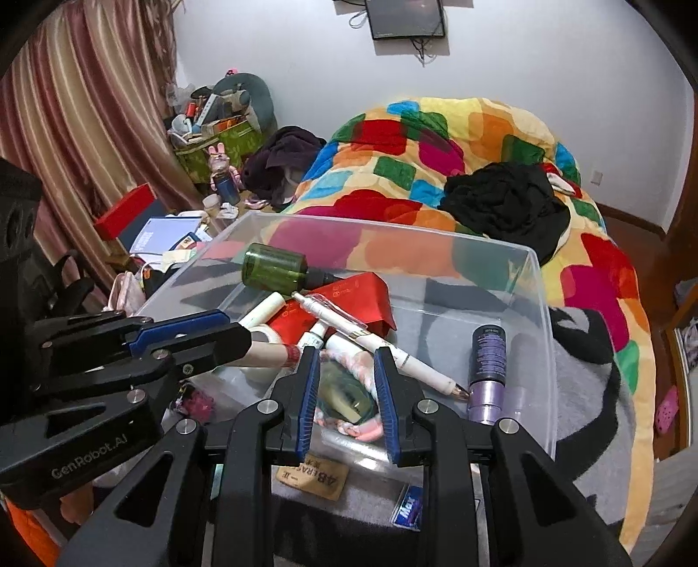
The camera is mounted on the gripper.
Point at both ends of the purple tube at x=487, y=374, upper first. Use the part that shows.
x=488, y=324 and x=483, y=424
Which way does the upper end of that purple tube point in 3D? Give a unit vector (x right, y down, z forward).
[0.26, -0.77, 0.58]
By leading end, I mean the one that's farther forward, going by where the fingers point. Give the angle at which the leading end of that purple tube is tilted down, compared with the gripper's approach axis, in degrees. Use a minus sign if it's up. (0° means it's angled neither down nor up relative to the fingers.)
-40
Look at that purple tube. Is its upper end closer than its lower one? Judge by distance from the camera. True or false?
false
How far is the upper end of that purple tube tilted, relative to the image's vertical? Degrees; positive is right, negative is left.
3
